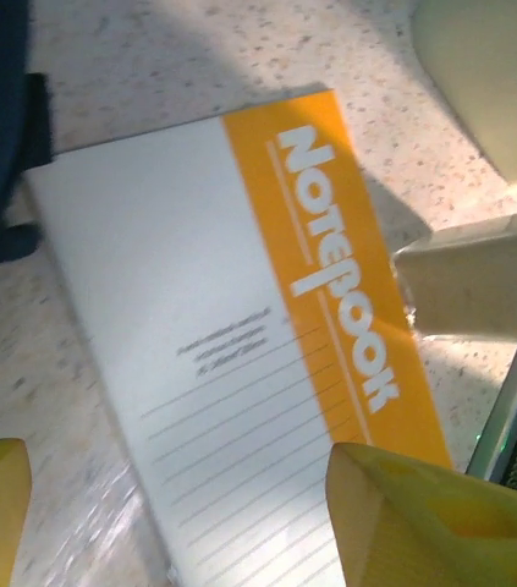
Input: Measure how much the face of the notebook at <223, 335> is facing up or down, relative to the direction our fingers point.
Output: Up by 31 degrees.
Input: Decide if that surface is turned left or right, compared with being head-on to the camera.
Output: Right.
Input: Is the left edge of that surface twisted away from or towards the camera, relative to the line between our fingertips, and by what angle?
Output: Towards by 24 degrees.
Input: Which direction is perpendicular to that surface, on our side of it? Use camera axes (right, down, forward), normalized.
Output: (0.55, -0.06, -0.83)
